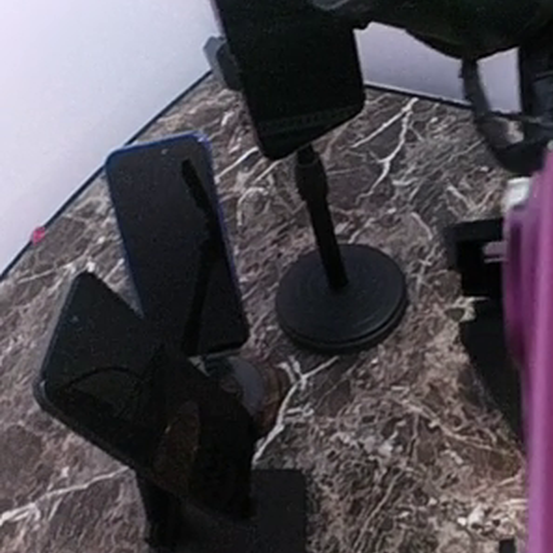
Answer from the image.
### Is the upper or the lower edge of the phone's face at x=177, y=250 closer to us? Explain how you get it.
Normal (right, down, forward): (-0.07, 0.38, -0.92)
Result: The upper edge

